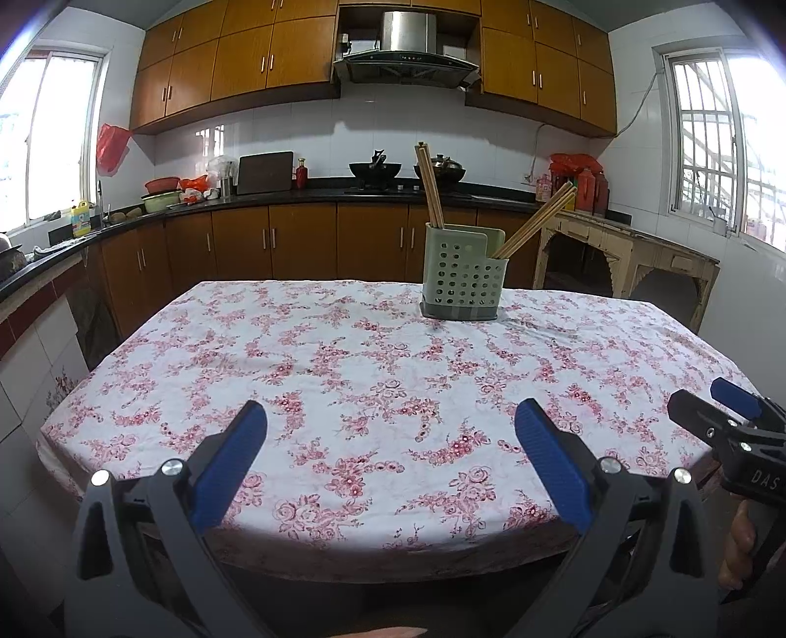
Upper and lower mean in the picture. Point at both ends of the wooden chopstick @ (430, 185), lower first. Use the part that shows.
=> (439, 228) and (420, 142)
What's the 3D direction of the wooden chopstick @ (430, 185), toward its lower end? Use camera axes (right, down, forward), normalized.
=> x=0.25, y=0.72, z=0.65
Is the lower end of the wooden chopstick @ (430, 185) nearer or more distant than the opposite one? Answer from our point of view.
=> More distant.
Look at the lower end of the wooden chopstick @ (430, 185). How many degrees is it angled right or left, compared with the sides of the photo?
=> 13° right.
